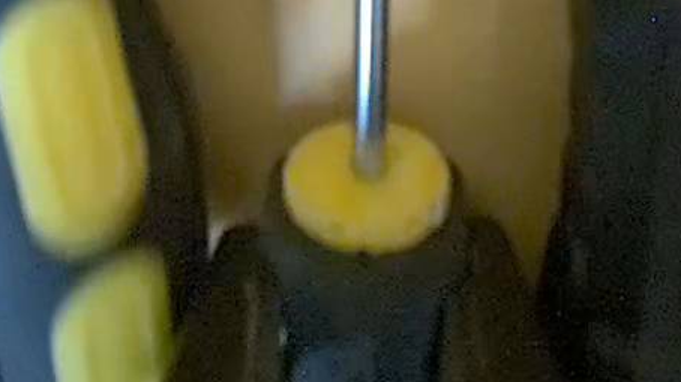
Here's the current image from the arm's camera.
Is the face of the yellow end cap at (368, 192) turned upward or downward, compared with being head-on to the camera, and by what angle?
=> Up by 31 degrees.
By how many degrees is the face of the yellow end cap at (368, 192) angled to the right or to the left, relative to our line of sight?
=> Right by 2 degrees.
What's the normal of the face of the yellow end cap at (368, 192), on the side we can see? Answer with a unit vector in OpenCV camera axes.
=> [0.01, -0.51, -0.86]
